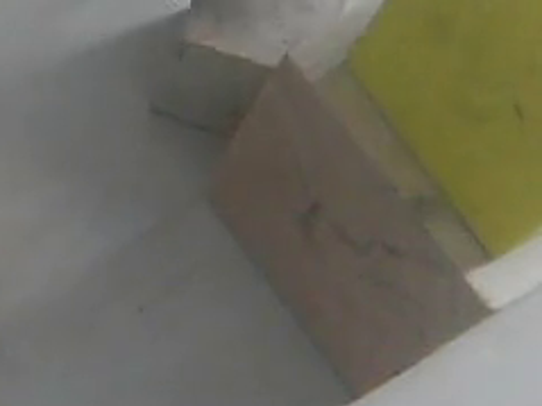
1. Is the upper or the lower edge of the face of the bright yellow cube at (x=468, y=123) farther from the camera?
The lower edge.
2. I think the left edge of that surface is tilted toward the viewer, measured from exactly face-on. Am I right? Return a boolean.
False
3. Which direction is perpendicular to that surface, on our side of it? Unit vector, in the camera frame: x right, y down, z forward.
x=-0.76, y=0.47, z=-0.46
